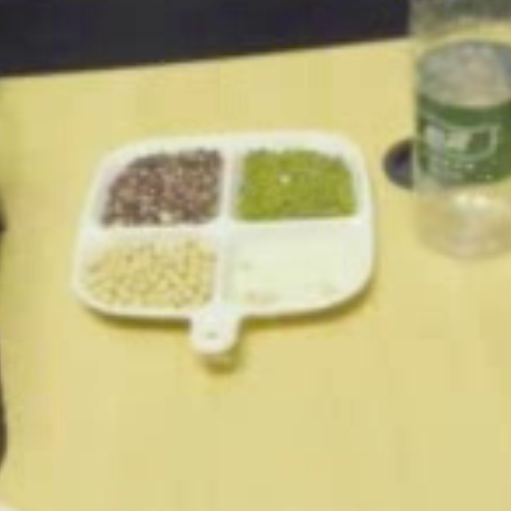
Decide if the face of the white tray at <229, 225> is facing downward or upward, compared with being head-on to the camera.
up
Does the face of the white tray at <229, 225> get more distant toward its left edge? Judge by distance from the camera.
yes
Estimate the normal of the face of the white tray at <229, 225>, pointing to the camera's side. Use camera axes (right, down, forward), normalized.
[-0.10, -0.69, -0.72]
